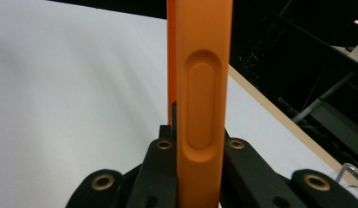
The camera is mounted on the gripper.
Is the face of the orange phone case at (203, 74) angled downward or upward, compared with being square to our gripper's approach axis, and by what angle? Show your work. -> Normal (right, down, forward): (0.01, 0.33, -0.94)
Fingers: (-0.03, -0.31, 0.95)
Result: down by 1°
